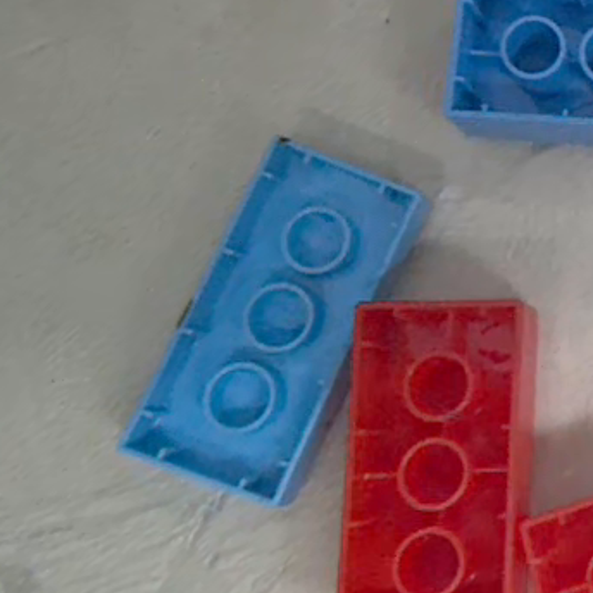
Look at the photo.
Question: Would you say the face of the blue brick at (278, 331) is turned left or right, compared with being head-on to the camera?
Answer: Left

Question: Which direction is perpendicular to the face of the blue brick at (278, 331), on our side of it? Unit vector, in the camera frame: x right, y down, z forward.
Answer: (-0.29, -0.07, -0.95)

